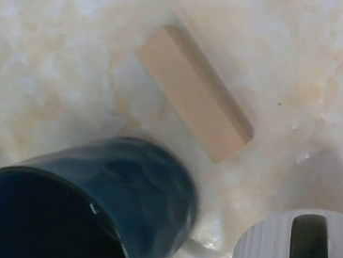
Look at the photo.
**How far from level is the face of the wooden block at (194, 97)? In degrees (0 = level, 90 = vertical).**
3 degrees

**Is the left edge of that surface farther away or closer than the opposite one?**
farther away

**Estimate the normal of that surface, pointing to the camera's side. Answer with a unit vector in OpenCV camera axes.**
(-0.44, 0.17, -0.88)

